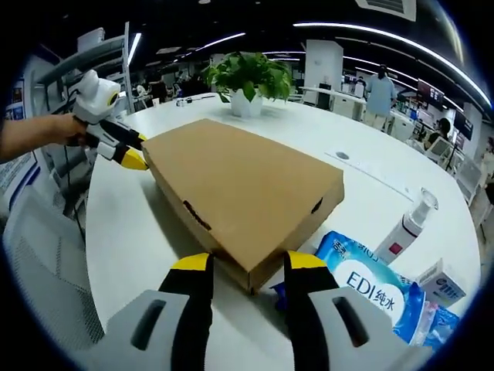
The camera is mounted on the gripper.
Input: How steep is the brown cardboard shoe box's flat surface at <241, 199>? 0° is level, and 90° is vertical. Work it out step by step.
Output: Normal (right, down, forward): x=-0.04, y=-0.77, z=-0.64
Up: x=-0.02, y=-0.78, z=-0.63
Result: 1°.
